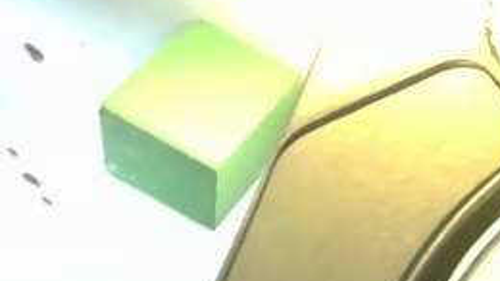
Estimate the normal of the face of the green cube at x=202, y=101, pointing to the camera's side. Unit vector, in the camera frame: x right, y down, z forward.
[0.00, -0.49, -0.87]
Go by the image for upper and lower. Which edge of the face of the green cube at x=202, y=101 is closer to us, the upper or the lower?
the lower edge
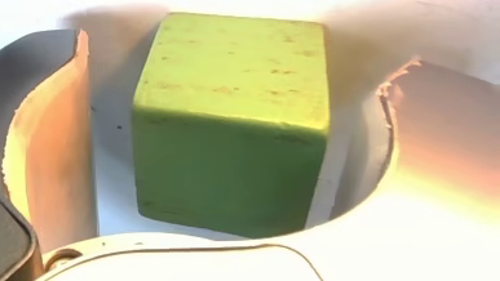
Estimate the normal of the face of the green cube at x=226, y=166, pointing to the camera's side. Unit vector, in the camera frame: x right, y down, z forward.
[-0.08, 0.69, -0.72]
